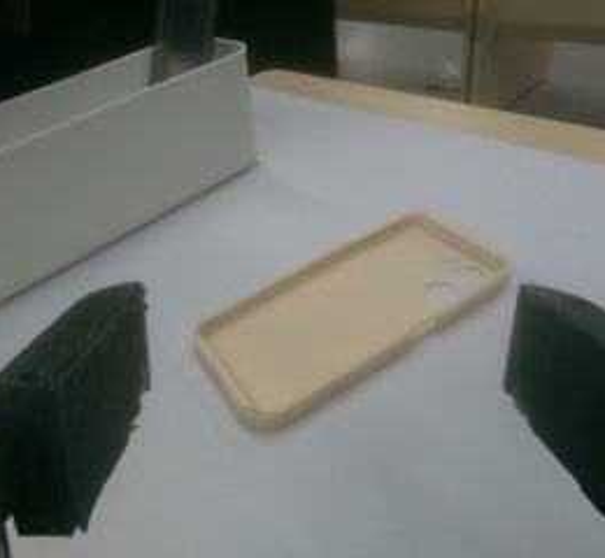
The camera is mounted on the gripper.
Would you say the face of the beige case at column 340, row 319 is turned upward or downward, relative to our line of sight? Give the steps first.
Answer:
Normal (right, down, forward): (-0.12, -0.75, -0.65)
Result: upward
